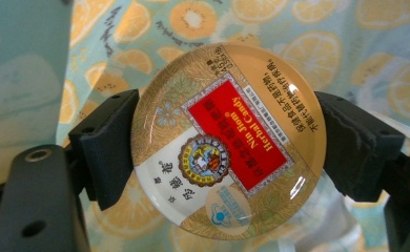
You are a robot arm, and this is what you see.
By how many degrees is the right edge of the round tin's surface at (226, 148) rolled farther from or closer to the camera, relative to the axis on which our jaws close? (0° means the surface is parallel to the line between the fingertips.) farther from the camera by 3°
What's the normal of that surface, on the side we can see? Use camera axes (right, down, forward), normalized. x=0.04, y=-0.03, z=-1.00
